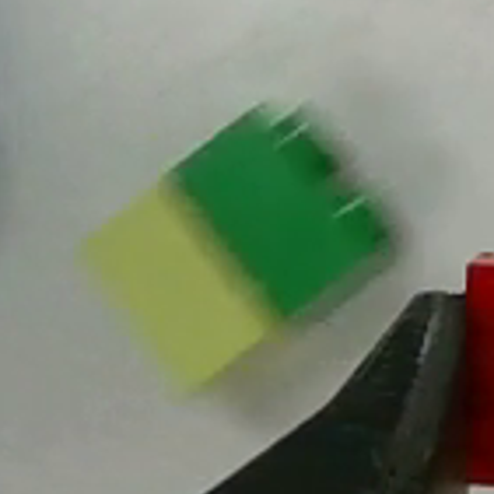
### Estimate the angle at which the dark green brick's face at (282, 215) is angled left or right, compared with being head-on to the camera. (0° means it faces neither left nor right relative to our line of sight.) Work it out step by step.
Normal (right, down, forward): [-0.21, -0.06, -0.98]
Result: 11° left

